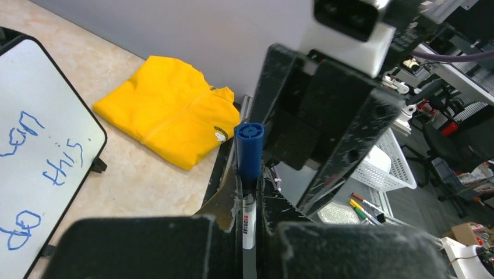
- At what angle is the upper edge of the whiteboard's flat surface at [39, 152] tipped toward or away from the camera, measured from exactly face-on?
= Away by 2 degrees
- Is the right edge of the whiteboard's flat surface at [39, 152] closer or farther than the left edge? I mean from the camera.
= Farther
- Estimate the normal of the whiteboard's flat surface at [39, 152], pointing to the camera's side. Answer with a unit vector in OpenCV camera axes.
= (0.99, -0.04, -0.12)
